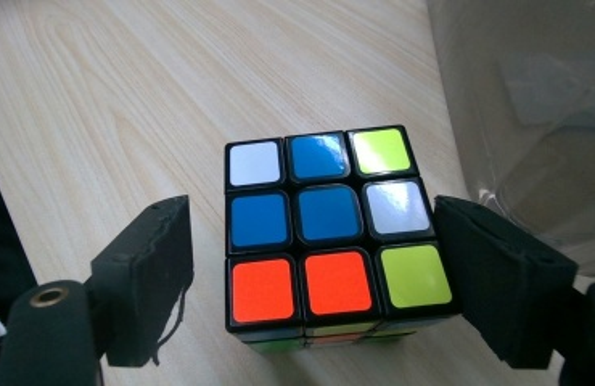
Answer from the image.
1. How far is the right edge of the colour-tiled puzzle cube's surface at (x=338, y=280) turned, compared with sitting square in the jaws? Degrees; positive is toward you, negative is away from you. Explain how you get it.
Normal (right, down, forward): (-0.04, -0.47, -0.88)
Line between the fingertips: (1.00, 0.01, 0.06)
Result: 5
